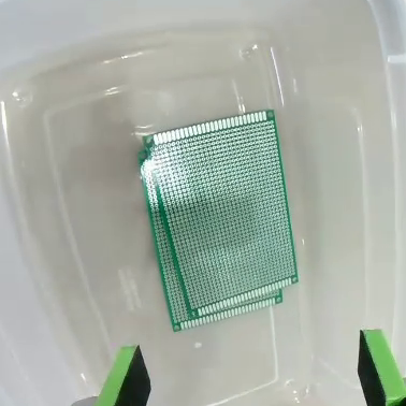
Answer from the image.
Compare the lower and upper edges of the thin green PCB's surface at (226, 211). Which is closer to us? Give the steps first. Normal (right, down, forward): [0.21, 0.23, -0.95]
Result: Upper
